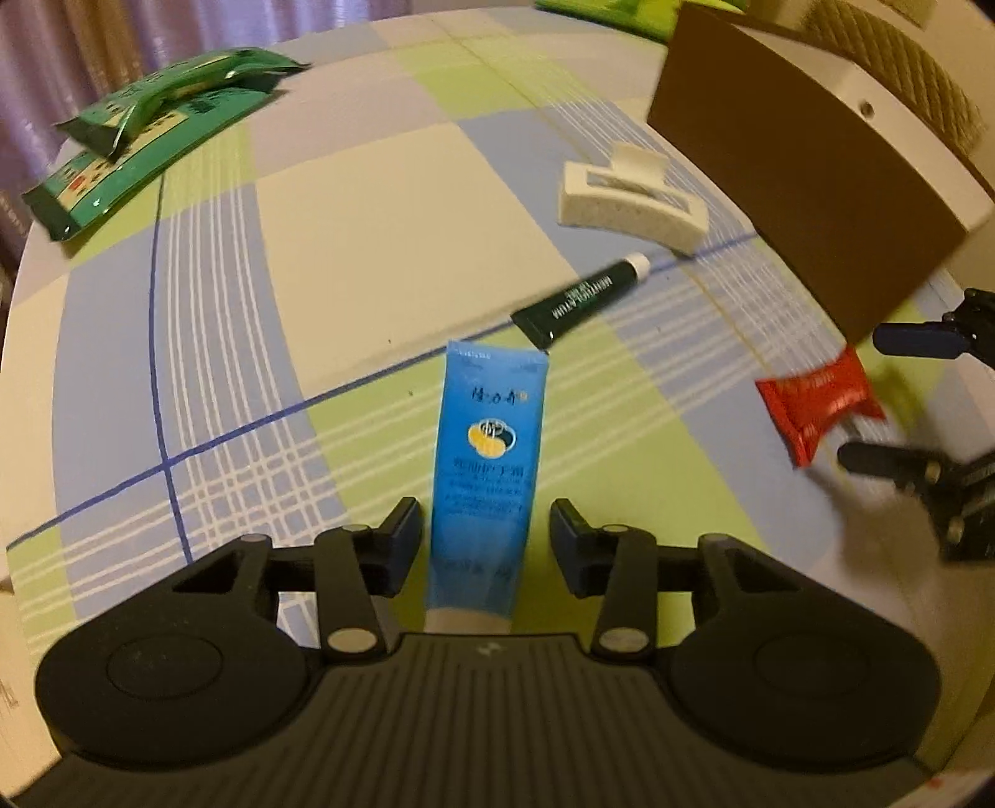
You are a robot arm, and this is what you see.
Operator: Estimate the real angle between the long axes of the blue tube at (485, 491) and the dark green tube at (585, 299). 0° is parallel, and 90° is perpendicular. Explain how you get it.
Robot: Ends: upper (499, 345); lower (470, 636)
Axis, lower to upper (right, down, forward): [0.10, -0.99, -0.11]
Other ends: right (650, 261); left (521, 337)
Other axis, left to right: [0.82, -0.53, 0.24]
Result: 55 deg
